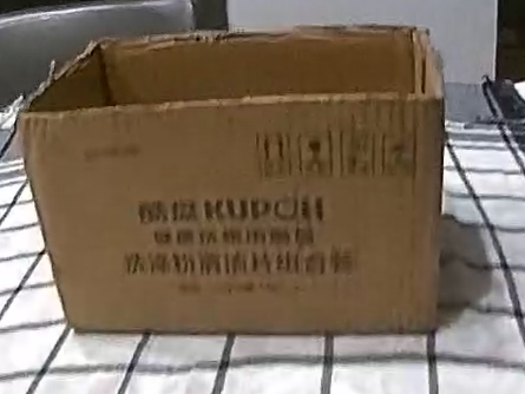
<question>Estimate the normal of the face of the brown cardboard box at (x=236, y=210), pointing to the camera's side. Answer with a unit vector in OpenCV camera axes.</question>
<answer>x=-0.13, y=0.48, z=-0.86</answer>
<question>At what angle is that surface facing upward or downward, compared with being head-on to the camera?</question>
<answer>downward by 30 deg</answer>
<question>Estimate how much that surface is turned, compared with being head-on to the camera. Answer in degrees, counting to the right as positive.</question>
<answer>-11</answer>
